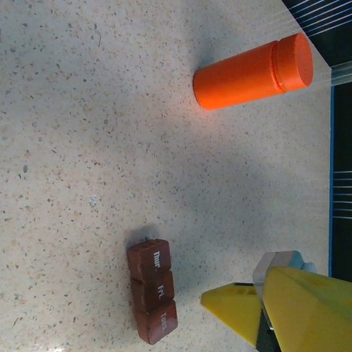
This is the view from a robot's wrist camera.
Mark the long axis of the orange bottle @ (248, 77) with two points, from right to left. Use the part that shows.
(312, 57) and (194, 93)
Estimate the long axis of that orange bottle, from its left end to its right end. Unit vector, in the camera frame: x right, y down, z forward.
(0.77, -0.04, -0.63)
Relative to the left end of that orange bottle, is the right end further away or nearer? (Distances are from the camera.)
Nearer.
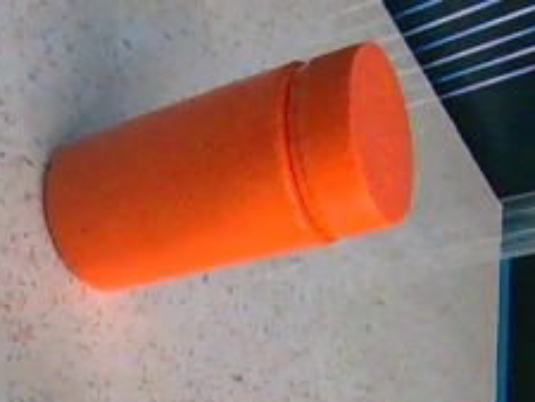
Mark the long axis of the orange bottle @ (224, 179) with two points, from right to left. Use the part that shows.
(409, 126) and (50, 230)
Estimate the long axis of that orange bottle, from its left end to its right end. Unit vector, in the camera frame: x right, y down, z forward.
(0.88, -0.20, -0.43)
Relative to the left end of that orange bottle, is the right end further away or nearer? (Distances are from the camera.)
Nearer.
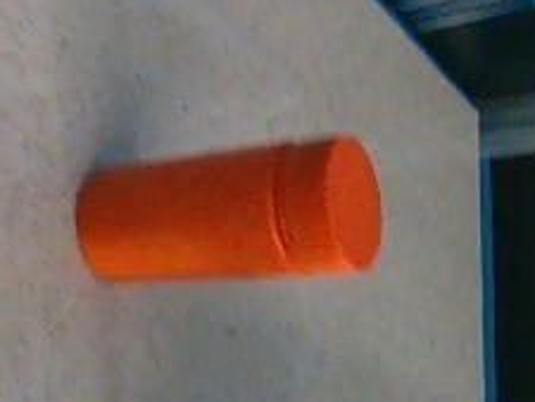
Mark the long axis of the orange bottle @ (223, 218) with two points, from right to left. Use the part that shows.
(380, 200) and (78, 234)
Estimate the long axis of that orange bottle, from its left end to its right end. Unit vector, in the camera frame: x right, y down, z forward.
(0.89, -0.12, -0.43)
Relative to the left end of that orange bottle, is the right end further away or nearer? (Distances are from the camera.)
Nearer.
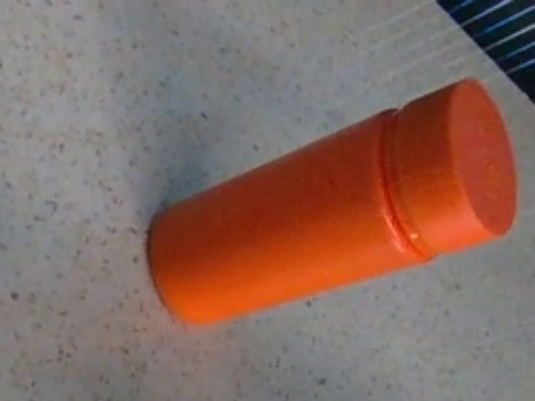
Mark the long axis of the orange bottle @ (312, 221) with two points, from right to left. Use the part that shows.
(512, 151) and (152, 277)
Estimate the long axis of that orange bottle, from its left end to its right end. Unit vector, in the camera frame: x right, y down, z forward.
(0.84, -0.29, -0.45)
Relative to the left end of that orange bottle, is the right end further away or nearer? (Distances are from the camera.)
Nearer.
